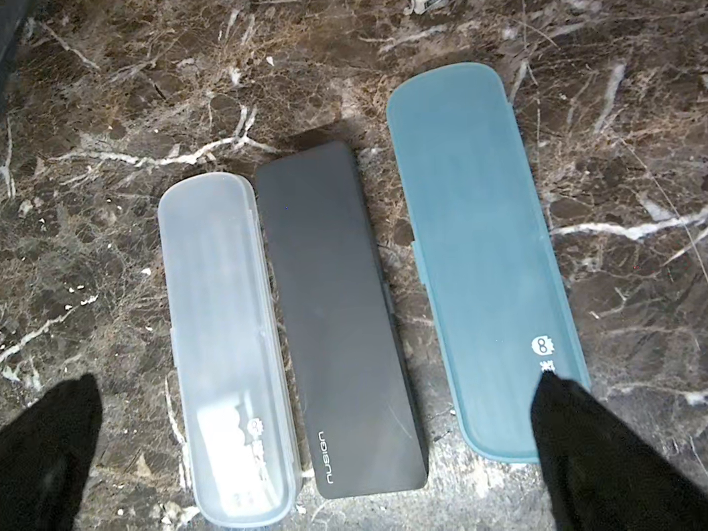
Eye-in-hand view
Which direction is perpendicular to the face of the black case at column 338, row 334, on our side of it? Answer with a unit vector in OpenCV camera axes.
x=-0.24, y=0.11, z=-0.96
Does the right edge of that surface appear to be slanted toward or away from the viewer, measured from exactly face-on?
Toward
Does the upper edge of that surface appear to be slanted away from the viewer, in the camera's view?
Nope
